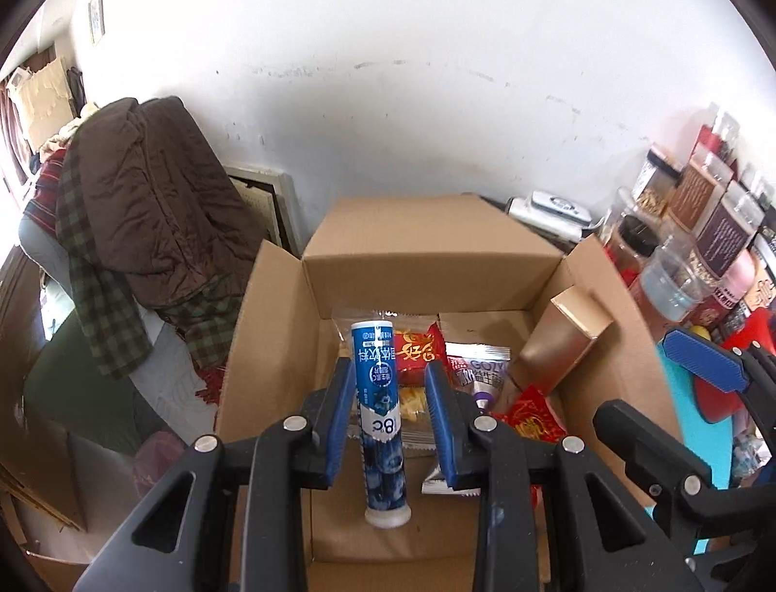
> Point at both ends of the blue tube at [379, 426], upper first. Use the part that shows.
[373, 320] and [387, 529]
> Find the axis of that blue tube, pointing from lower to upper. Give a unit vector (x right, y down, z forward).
(-0.07, -0.97, 0.22)
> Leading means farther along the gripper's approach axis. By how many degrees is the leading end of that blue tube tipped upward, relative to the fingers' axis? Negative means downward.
61
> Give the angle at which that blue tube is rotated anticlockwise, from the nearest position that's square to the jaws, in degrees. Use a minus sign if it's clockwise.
4
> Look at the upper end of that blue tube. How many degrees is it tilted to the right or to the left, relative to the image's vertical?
4 deg left
